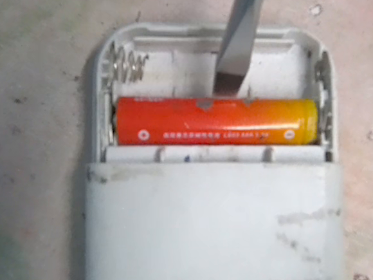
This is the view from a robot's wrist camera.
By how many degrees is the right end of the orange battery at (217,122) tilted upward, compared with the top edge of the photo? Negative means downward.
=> -1
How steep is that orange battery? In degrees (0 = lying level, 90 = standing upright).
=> 3 deg
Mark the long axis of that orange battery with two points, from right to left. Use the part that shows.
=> (317,124) and (116,121)
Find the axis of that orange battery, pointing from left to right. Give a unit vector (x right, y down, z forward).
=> (1.00, 0.01, -0.02)
